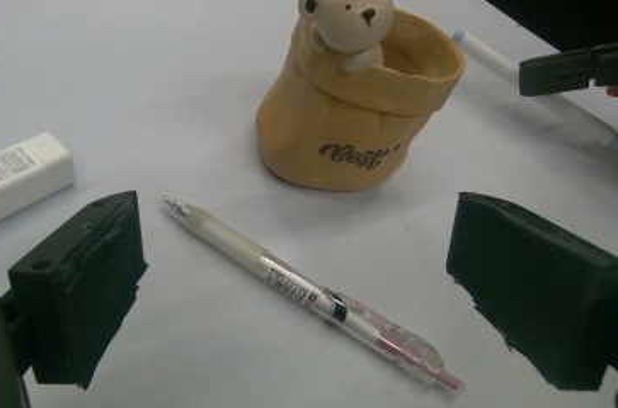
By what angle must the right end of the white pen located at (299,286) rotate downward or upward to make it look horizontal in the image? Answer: Turn it 32° upward
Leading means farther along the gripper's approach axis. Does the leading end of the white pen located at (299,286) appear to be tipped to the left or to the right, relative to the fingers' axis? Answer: To the left
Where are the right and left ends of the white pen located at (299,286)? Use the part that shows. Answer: (464,387) and (162,201)
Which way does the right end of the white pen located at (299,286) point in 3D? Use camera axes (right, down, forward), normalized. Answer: (0.86, 0.50, -0.03)
